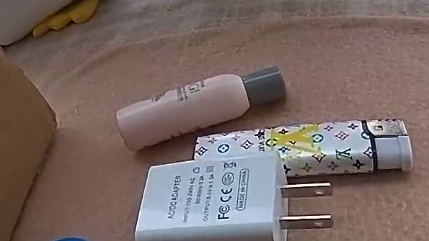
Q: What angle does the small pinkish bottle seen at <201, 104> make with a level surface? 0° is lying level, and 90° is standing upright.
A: 4 deg
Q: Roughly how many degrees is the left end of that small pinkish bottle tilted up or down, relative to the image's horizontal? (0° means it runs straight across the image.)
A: 18 deg down
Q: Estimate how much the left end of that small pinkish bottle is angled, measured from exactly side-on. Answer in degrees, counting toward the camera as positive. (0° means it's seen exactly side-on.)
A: 0
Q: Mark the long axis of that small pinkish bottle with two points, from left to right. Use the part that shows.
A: <120, 134> and <284, 80>
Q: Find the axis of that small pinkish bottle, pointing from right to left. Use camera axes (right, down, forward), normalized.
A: (-0.95, 0.31, -0.02)
